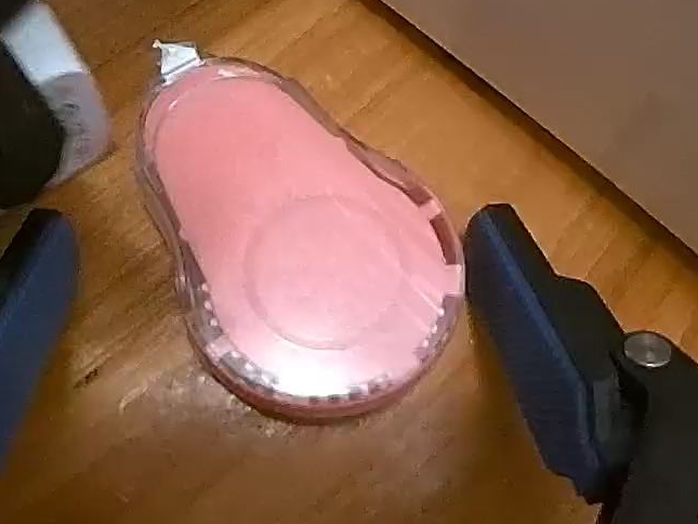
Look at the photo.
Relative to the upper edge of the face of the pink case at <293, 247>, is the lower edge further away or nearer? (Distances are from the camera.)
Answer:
Nearer
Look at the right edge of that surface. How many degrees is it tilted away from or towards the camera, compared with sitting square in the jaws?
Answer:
2 degrees towards the camera
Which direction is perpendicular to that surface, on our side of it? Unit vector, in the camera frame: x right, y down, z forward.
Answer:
[0.07, -0.28, -0.96]
